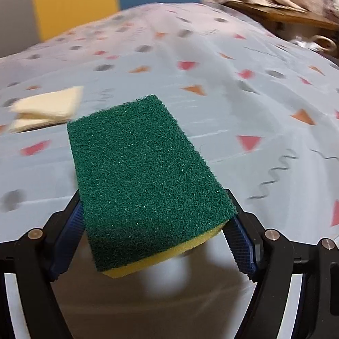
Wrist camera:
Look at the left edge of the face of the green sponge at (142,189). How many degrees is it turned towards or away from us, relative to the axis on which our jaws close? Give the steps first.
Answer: Normal (right, down, forward): (-0.01, -0.55, -0.84)
Line between the fingertips: (1.00, 0.00, 0.08)
Result: 4° away
